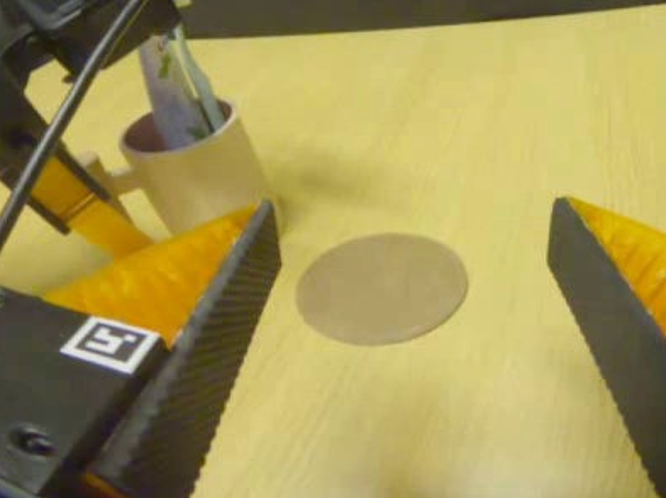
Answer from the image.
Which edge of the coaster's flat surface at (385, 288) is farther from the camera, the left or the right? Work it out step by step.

Normal (right, down, forward): (-0.28, -0.65, -0.70)
Result: Left.

